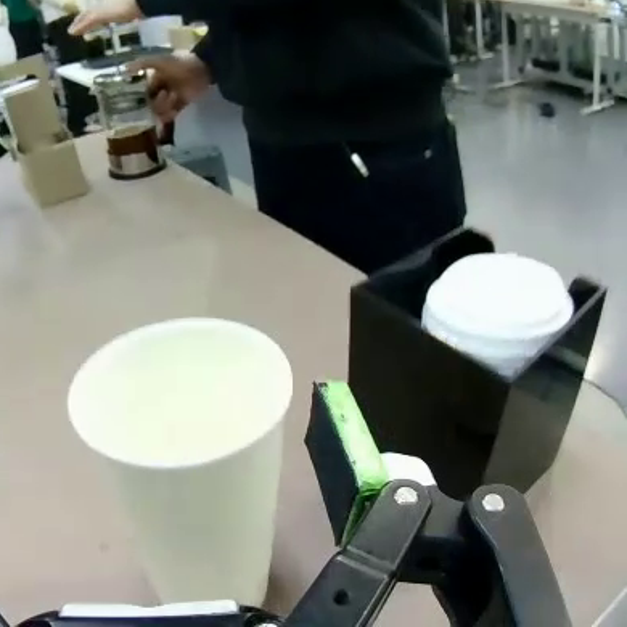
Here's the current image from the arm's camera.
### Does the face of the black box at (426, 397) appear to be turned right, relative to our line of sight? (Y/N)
N

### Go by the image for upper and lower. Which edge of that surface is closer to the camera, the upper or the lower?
upper

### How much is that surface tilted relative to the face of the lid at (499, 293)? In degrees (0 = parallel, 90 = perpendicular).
89°

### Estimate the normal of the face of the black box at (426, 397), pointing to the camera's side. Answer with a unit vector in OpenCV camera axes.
x=-0.76, y=0.39, z=-0.52

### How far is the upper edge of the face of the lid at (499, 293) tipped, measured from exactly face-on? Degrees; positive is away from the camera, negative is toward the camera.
60

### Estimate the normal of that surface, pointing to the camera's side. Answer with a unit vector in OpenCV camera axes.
x=-0.06, y=-0.85, z=-0.53

